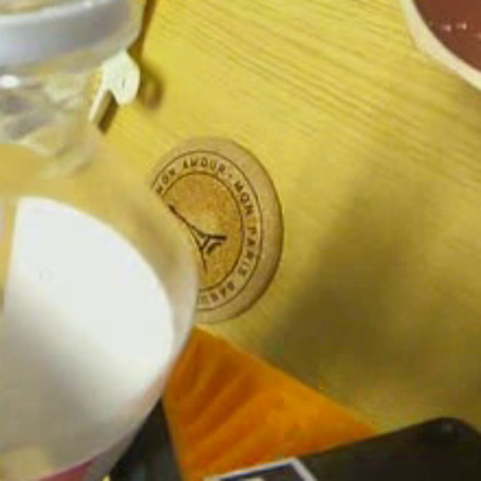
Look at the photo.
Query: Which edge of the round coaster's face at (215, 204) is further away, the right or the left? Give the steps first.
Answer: Normal (right, down, forward): x=-0.69, y=0.01, z=-0.73
Result: Left
